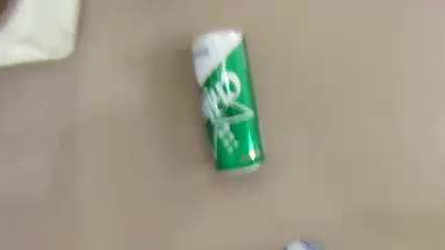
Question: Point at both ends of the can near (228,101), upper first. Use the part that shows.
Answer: (217,31) and (241,172)

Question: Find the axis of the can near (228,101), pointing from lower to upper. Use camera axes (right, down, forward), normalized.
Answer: (-0.19, -0.98, -0.10)

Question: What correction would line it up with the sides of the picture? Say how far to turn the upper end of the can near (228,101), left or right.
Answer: Turn it right by 10°.

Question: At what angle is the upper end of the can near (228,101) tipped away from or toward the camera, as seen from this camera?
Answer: Toward by 3°.

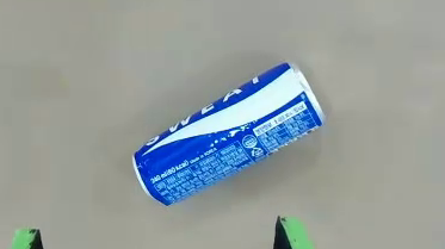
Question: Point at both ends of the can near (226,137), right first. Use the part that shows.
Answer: (312,91) and (139,181)

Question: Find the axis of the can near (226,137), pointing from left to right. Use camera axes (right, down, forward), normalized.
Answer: (0.87, -0.46, -0.18)

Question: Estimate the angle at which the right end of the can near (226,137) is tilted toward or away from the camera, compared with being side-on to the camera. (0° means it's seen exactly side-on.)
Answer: Toward by 11°.

